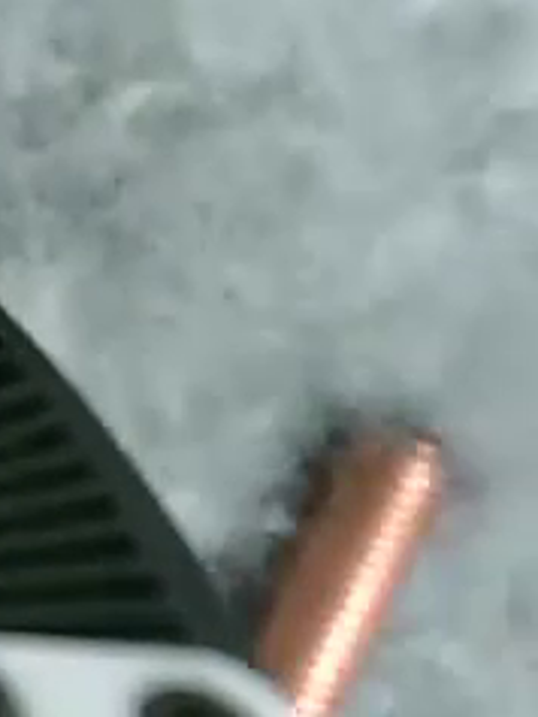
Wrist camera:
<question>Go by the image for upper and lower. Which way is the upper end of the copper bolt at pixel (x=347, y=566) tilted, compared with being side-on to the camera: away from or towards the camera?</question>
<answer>towards the camera</answer>
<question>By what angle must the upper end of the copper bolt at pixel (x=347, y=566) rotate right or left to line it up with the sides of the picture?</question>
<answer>turn it 25° left</answer>
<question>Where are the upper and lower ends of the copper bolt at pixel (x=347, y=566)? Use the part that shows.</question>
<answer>(x=411, y=428) and (x=281, y=707)</answer>
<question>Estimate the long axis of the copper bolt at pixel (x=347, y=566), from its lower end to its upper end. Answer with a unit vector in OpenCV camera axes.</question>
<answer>[0.40, -0.89, -0.23]</answer>
